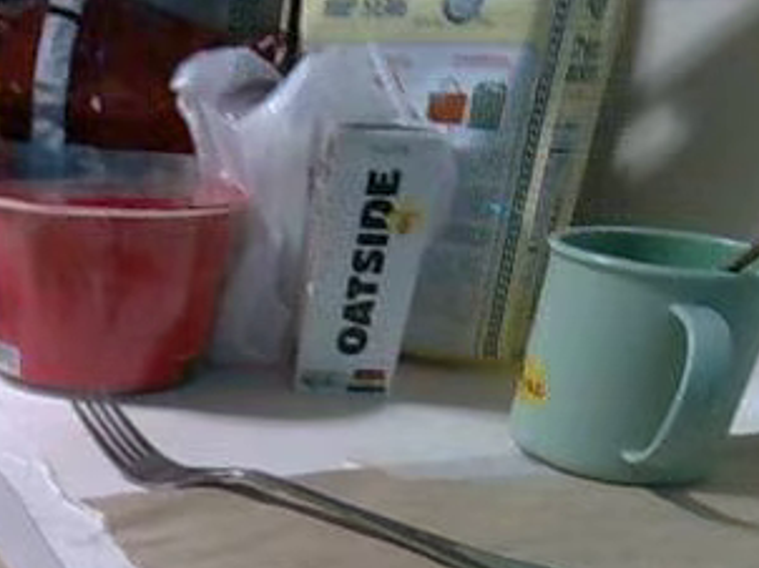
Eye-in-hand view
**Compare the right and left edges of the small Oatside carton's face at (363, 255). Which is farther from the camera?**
The right edge

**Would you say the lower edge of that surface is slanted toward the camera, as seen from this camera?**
No

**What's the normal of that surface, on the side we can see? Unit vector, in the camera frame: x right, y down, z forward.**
[0.16, 0.31, -0.94]

